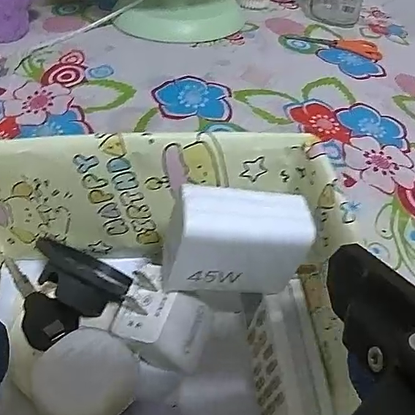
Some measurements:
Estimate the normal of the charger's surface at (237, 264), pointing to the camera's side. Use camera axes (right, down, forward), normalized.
[0.12, 0.71, -0.69]
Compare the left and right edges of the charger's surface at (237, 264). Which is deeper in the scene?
Right.
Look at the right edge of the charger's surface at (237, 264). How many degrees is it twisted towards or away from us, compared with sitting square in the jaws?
4 deg away.
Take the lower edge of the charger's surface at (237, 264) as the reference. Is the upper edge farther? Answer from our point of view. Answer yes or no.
No.
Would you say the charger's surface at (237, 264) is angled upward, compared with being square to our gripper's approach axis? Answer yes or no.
No.
